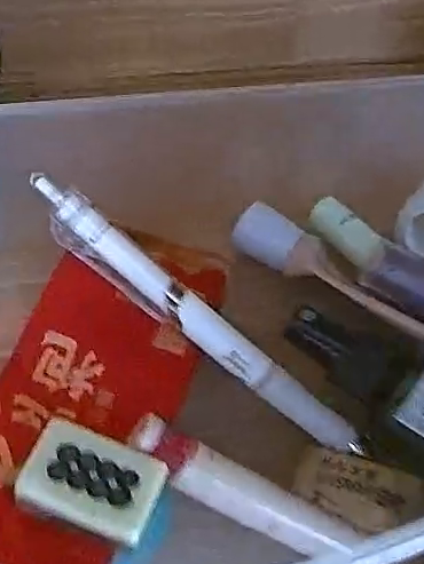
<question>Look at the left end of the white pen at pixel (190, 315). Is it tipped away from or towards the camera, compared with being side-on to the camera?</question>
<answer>towards</answer>
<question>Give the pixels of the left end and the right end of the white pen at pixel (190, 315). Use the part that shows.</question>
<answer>(32, 175) and (353, 448)</answer>
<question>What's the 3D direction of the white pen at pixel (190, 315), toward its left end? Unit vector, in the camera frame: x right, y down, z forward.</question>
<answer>[-0.74, -0.65, -0.16]</answer>
